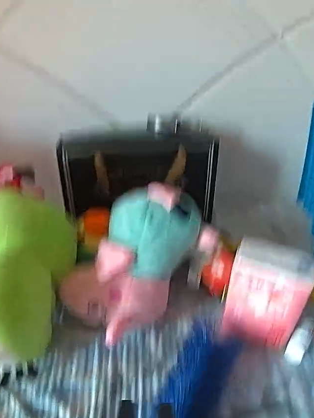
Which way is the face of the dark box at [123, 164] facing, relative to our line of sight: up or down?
Down.
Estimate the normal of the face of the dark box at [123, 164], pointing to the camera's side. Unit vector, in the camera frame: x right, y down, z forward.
x=0.18, y=0.35, z=-0.92
